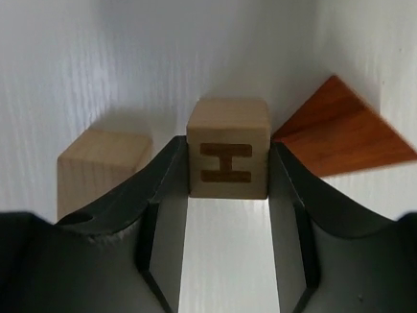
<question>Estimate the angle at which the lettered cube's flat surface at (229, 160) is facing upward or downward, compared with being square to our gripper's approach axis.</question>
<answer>Up by 32°</answer>
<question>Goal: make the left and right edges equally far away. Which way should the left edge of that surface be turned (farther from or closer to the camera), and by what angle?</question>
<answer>Turn it closer to the camera by 1°</answer>
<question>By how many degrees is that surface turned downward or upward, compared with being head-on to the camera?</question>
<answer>Down by 27°</answer>
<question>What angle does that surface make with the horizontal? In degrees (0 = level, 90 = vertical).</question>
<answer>1°</answer>
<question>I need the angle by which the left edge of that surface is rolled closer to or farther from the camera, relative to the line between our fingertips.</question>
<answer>Farther by 1°</answer>
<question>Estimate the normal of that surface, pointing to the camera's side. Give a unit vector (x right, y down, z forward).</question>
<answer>[-0.06, 0.44, -0.89]</answer>
